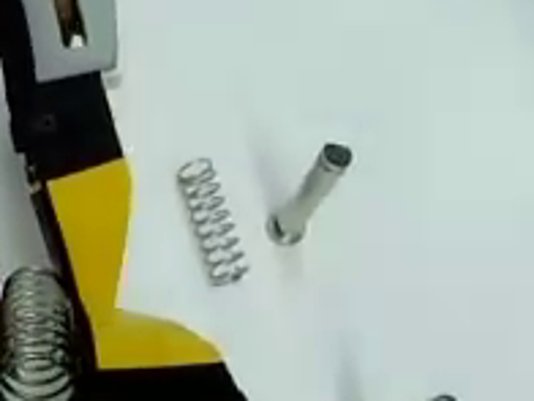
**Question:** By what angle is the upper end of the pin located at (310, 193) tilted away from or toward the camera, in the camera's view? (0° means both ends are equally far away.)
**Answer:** 56° toward.

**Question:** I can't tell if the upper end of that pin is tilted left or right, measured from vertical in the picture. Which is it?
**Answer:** Right.

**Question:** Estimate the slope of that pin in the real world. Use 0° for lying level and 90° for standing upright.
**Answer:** 88°.

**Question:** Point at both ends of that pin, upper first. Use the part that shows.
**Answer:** (344, 144) and (275, 241)

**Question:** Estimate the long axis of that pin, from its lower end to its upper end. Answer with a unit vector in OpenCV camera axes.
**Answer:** x=0.28, y=-0.44, z=-0.85

